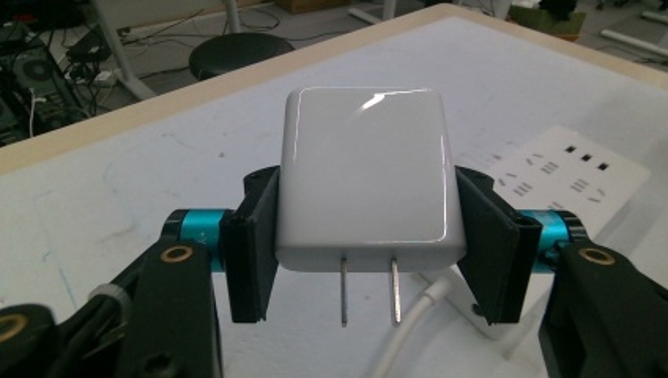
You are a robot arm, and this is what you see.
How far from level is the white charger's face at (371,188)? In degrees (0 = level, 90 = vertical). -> 19 degrees.
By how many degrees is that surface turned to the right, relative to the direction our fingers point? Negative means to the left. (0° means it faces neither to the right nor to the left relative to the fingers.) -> 0
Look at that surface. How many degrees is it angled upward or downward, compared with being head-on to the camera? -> 26 degrees up.
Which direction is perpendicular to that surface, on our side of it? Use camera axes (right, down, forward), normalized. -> [0.00, -0.44, -0.90]
